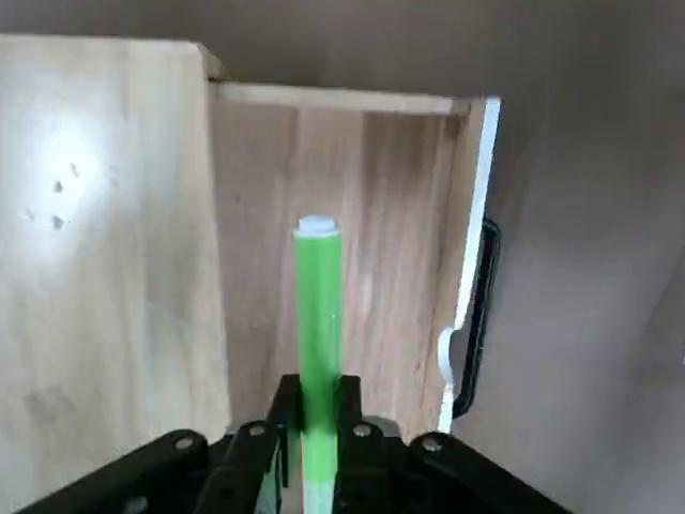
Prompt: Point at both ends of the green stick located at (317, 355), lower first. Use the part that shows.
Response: (320, 513) and (315, 216)

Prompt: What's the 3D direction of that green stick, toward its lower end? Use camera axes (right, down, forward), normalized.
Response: (0.01, 0.99, 0.11)

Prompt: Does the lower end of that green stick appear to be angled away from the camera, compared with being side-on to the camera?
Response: Yes.

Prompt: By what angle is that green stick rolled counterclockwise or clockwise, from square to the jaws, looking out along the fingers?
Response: 0 degrees.

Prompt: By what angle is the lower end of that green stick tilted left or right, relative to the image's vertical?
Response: Right by 1 degree.

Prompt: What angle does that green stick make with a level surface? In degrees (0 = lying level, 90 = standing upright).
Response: 7 degrees.

